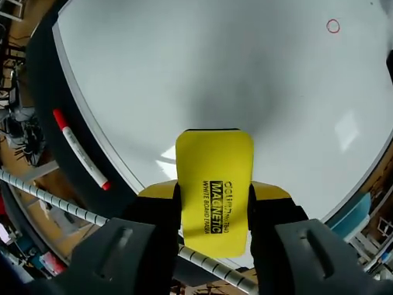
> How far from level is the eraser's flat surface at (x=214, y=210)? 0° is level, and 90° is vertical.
7 degrees
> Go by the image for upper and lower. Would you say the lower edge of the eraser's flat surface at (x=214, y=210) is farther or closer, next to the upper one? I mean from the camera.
farther
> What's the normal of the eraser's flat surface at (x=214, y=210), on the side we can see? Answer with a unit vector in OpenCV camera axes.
(-0.12, 0.17, -0.98)
